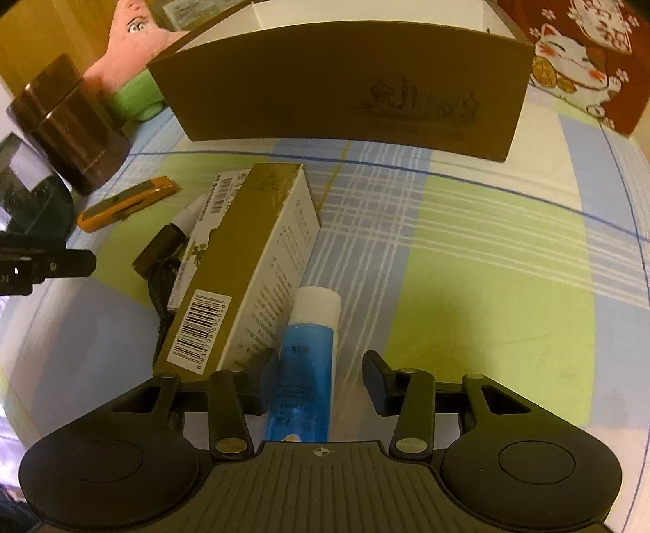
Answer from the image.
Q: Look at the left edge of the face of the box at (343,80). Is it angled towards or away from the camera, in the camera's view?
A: Away.
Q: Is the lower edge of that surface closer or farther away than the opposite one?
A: Farther away.
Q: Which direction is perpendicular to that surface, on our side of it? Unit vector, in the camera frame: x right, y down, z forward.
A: (-0.27, 0.87, -0.40)
